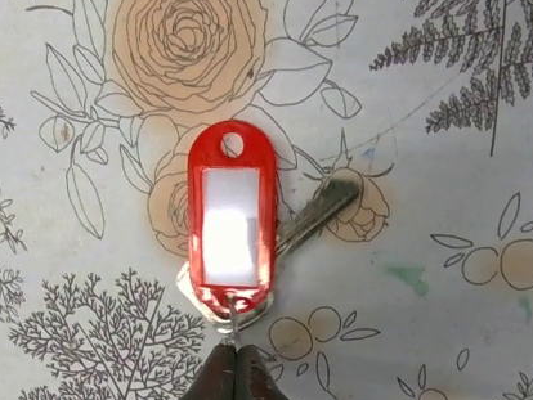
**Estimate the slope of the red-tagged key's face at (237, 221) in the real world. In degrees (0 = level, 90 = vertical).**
4 degrees

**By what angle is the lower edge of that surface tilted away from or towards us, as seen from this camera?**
away by 6 degrees

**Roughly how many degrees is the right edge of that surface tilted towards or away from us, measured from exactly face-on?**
towards by 8 degrees

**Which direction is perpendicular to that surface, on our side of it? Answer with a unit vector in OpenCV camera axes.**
(-0.08, 0.07, -0.99)

